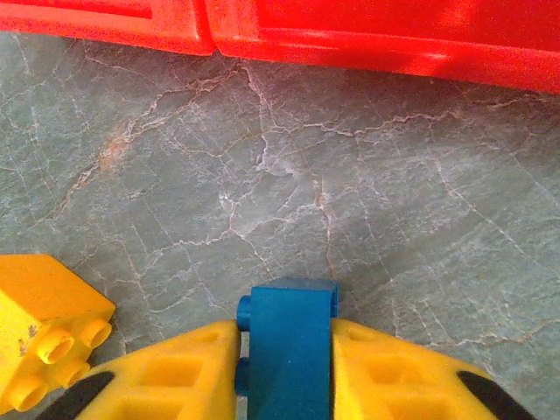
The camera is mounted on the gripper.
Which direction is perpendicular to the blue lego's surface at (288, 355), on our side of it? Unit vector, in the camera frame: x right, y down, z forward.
[-0.17, -0.09, -0.98]
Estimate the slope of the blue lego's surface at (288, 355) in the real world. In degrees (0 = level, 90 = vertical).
4 degrees
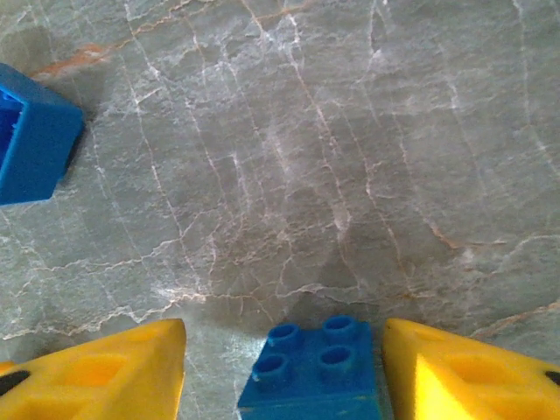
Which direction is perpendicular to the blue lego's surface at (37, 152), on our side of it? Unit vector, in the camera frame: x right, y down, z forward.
[0.87, 0.47, -0.10]
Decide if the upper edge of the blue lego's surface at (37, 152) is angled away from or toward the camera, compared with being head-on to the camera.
toward the camera
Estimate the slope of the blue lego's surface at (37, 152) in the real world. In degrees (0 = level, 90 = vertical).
89 degrees
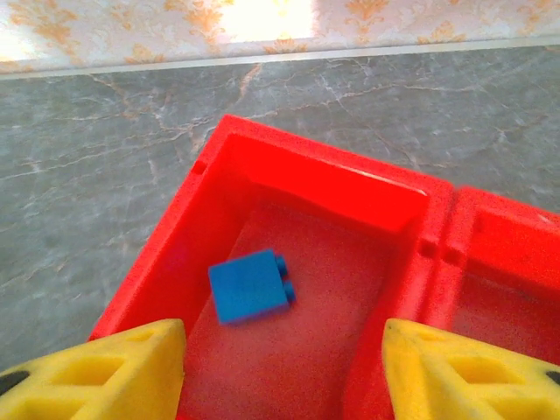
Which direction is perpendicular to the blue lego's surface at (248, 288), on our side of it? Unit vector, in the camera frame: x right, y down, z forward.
[-0.09, -0.39, -0.92]
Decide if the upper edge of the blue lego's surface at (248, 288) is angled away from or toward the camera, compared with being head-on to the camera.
away from the camera
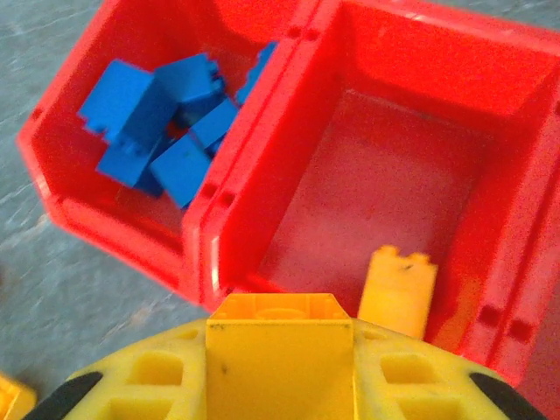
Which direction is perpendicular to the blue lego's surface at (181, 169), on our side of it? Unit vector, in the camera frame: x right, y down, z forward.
[-0.19, -0.20, -0.96]
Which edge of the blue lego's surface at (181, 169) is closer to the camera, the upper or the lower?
the lower edge
